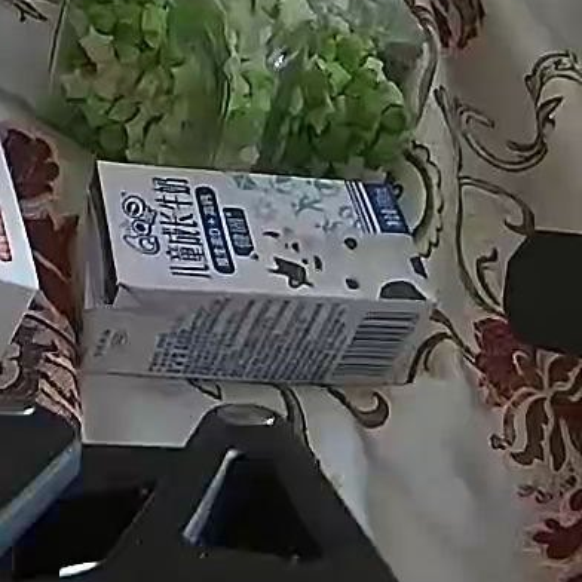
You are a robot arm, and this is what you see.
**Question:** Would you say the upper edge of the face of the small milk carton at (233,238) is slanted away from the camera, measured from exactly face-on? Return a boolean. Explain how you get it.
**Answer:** Normal (right, down, forward): (0.36, -0.68, -0.63)
Result: True

